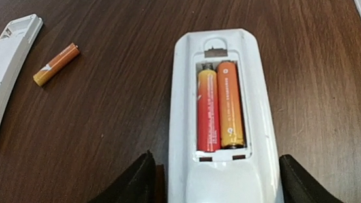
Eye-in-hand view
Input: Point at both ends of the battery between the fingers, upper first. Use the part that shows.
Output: 208,63 and 208,152
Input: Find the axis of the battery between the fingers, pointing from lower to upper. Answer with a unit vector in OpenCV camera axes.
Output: x=0.07, y=-0.89, z=0.45
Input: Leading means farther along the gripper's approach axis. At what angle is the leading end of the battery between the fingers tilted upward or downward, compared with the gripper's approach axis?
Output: 26 degrees upward.
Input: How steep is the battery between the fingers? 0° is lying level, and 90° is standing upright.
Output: 1 degree.
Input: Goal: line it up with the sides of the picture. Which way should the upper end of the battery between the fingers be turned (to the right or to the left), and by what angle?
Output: 0 degrees.
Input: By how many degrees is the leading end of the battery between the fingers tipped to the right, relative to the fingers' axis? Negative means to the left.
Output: -2
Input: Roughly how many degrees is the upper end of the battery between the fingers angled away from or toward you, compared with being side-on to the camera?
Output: 26 degrees away from me.
